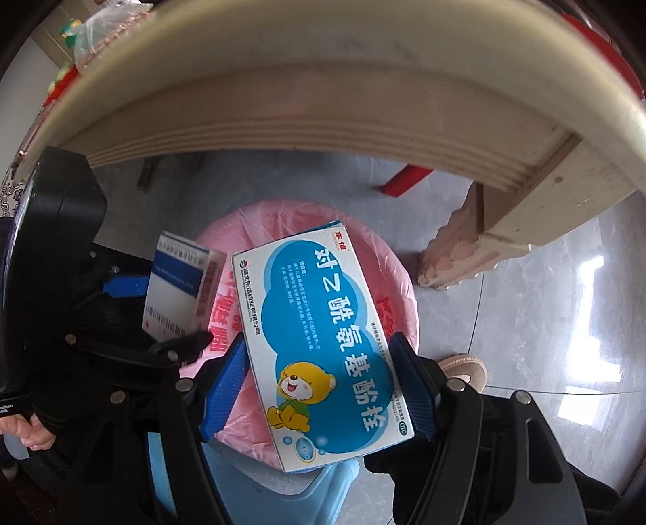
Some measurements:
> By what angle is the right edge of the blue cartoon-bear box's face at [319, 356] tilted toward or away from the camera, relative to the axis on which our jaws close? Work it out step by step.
Normal (right, down, forward): [-0.04, -0.42, -0.91]
Line between the fingertips: [1.00, 0.00, 0.02]
Result: toward by 3 degrees
